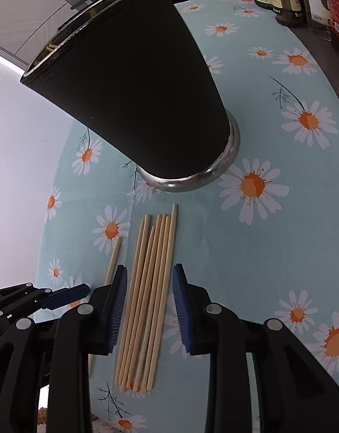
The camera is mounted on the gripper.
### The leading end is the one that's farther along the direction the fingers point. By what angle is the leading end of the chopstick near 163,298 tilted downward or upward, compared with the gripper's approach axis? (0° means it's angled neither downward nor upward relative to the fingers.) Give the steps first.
Ends: upper 175,203; lower 148,390
Axis, lower to upper (right, down, forward): (0.11, -0.97, 0.21)
Fingers: (-0.10, -0.23, 0.97)
Result: Upward by 65°.

